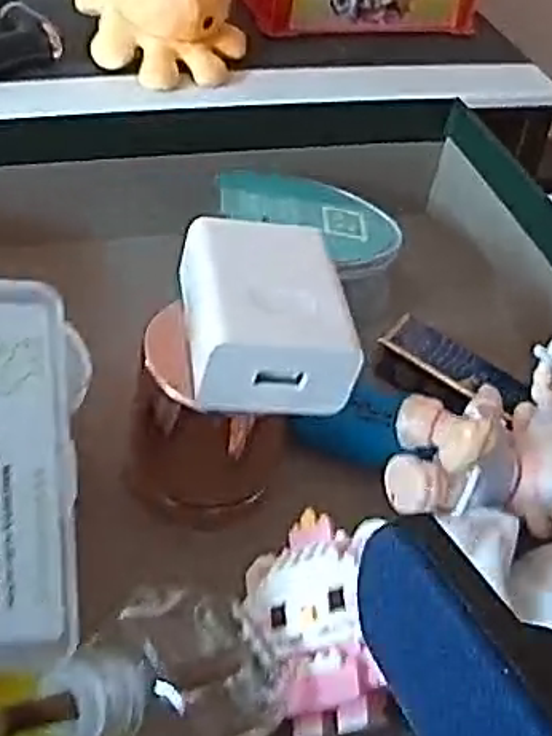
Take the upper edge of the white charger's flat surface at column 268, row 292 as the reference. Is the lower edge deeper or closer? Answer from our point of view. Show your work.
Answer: Normal (right, down, forward): x=0.24, y=-0.68, z=-0.69
Result: Closer
